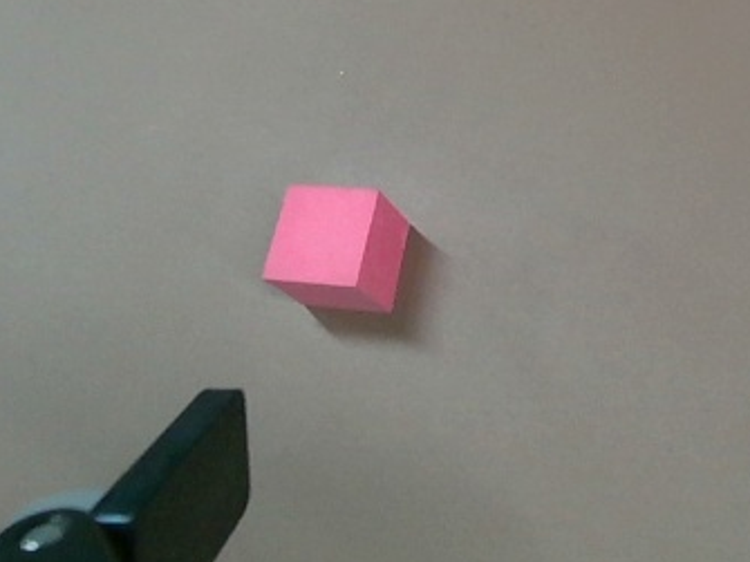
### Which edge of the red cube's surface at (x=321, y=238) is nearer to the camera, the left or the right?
right

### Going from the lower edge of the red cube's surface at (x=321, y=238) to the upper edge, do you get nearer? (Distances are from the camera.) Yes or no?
no

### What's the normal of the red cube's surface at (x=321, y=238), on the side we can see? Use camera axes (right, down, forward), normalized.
(-0.36, -0.29, -0.89)

